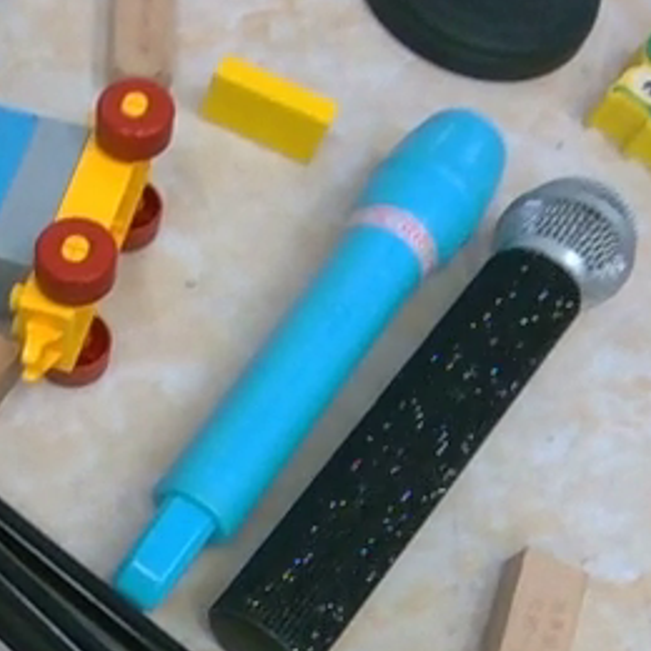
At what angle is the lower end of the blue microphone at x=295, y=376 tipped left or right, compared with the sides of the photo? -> 36 deg left
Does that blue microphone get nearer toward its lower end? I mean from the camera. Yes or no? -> yes
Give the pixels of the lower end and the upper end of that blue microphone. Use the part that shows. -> x=132, y=601 and x=483, y=117
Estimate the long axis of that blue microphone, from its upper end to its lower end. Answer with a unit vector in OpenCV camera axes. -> x=-0.48, y=0.67, z=-0.57
